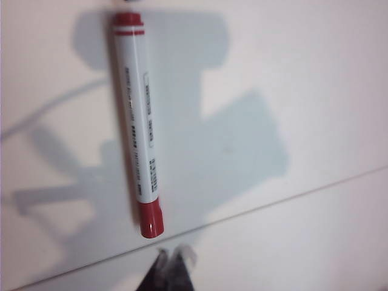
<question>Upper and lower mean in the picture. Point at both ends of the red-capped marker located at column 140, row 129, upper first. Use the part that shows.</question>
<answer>column 127, row 12 and column 152, row 238</answer>
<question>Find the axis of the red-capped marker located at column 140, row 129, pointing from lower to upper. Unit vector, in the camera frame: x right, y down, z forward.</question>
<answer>x=-0.01, y=-0.88, z=-0.47</answer>
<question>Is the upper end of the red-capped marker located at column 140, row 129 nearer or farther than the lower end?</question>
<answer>Nearer</answer>
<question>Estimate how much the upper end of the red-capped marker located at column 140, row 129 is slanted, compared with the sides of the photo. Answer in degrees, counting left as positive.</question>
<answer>6</answer>
